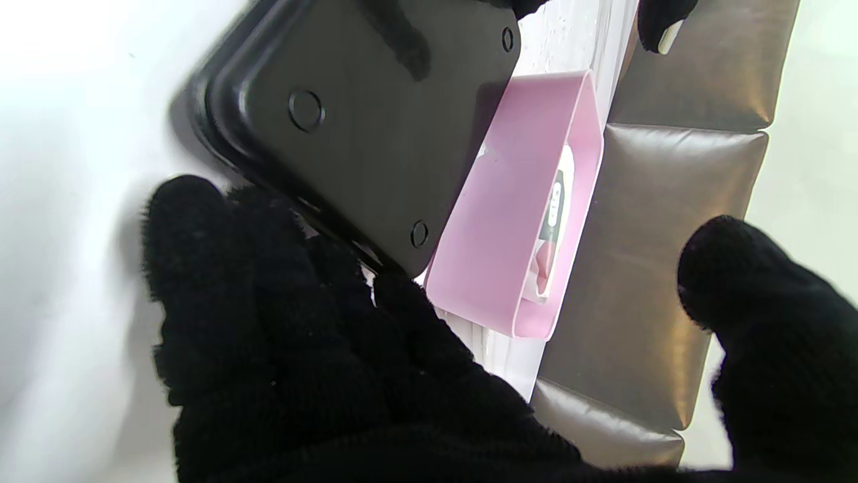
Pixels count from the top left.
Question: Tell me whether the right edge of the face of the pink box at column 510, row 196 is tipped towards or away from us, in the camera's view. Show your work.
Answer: Normal (right, down, forward): x=-0.54, y=-0.24, z=-0.81
Result: towards

